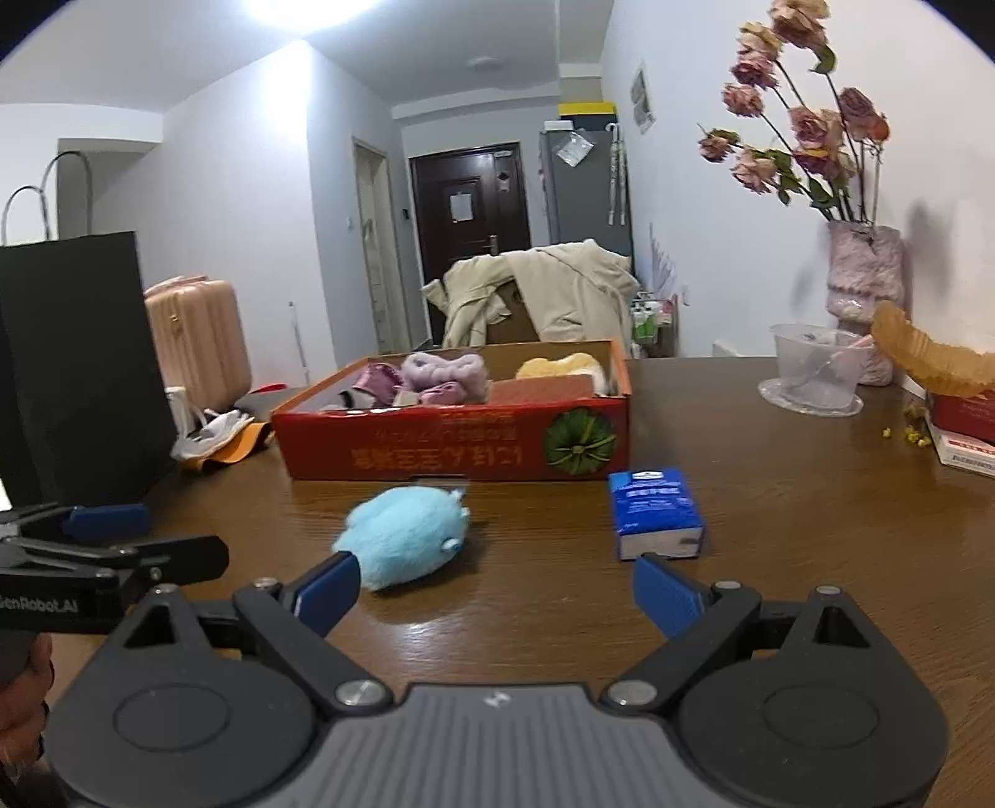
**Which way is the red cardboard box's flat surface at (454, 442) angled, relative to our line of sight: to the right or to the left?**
left

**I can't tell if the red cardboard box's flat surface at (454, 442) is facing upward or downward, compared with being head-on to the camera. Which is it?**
down

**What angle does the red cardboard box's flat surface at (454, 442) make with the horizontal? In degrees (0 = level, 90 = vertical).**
88 degrees

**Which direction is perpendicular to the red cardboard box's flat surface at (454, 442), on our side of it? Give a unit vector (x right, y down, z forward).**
x=-0.19, y=0.38, z=-0.91

